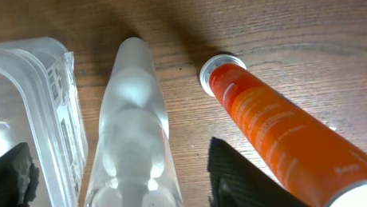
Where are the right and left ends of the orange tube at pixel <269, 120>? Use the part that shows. <356, 205> and <209, 60>
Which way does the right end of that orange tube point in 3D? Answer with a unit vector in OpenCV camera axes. [0.16, 0.41, -0.90]
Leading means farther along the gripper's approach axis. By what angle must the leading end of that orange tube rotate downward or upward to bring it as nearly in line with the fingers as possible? Turn it 9° upward
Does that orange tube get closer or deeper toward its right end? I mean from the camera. Closer
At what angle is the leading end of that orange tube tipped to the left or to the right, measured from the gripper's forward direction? 6° to the right
